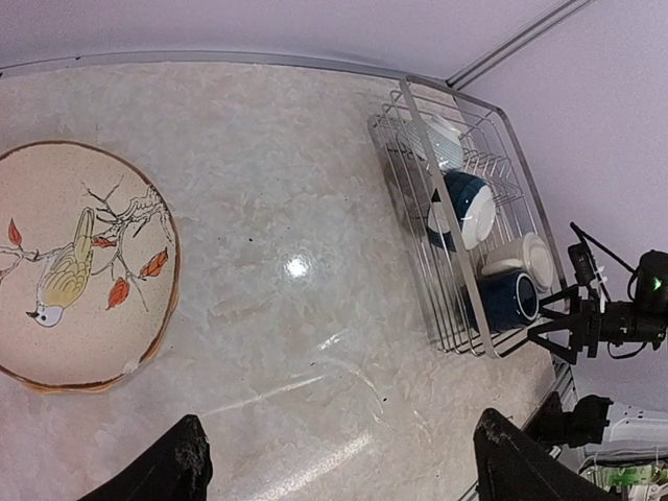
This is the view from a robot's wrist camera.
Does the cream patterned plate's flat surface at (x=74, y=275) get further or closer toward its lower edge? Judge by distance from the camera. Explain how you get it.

Normal (right, down, forward): [0.64, -0.33, -0.69]
Result: Closer

